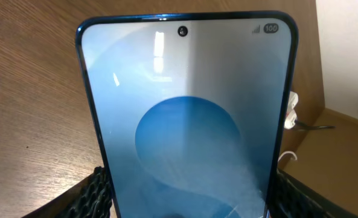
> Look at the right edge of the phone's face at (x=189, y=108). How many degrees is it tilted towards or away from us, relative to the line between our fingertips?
Towards by 1°
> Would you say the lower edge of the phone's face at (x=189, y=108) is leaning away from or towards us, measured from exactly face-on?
Away
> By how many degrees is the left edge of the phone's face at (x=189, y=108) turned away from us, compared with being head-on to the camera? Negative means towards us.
2
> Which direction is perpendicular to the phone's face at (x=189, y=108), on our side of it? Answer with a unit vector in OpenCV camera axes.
x=-0.09, y=0.34, z=-0.94
